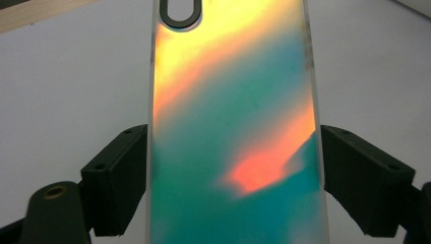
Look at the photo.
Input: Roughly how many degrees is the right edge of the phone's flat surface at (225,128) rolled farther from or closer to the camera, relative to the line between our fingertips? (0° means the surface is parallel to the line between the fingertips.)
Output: 3° farther from the camera.
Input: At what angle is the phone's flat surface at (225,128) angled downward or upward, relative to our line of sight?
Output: 7° upward.
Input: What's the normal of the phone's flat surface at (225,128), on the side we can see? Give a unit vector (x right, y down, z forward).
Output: [0.05, -0.16, -0.99]
